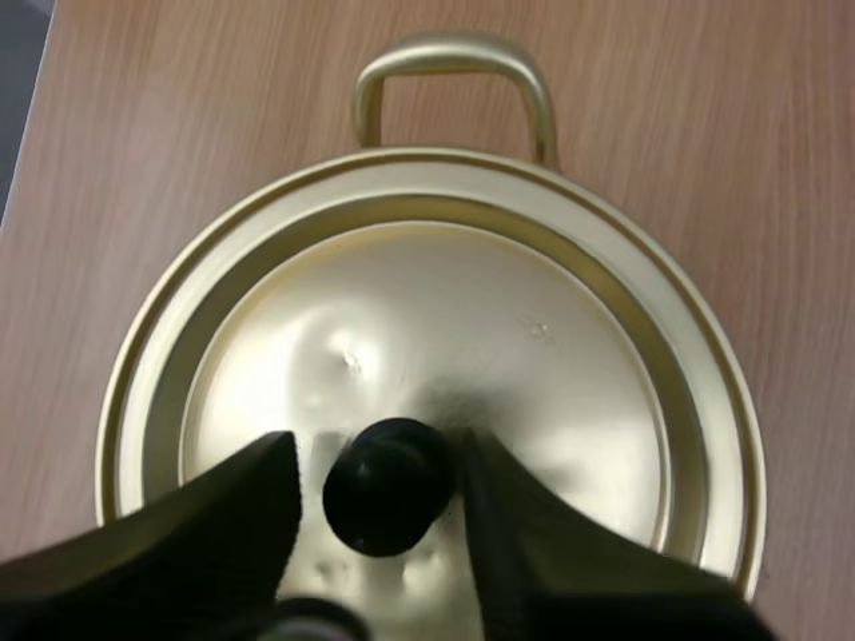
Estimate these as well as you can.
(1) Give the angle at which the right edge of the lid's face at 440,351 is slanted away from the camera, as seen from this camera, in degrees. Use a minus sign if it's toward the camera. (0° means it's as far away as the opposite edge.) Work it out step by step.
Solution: Normal (right, down, forward): (-0.13, -0.09, -0.99)
Result: -6
